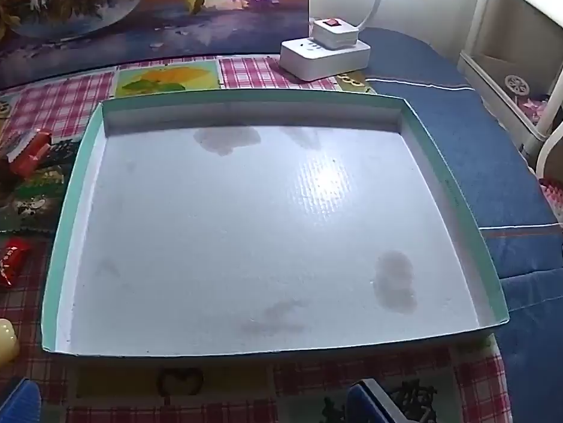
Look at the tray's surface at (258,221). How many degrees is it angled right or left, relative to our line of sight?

5 degrees right

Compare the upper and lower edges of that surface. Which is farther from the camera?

The upper edge

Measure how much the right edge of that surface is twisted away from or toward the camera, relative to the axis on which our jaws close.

5 degrees toward the camera

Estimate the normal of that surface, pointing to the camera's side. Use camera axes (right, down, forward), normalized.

[0.12, -0.63, -0.77]

